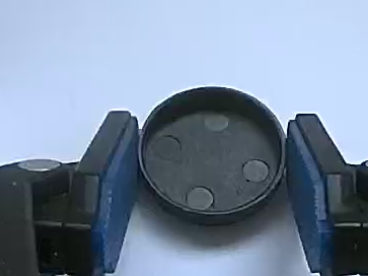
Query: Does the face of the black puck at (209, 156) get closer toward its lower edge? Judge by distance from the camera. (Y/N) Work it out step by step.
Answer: Normal (right, down, forward): (-0.06, -0.26, -0.97)
Result: Y
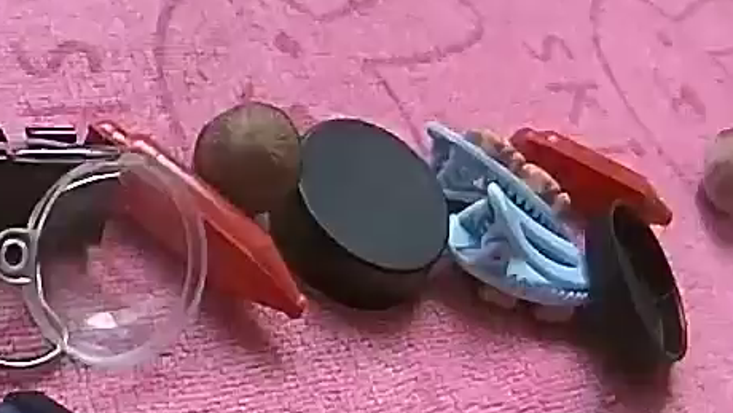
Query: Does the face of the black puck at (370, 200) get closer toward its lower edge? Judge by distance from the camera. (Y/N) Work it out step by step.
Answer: Normal (right, down, forward): (0.45, -0.60, -0.66)
Result: Y
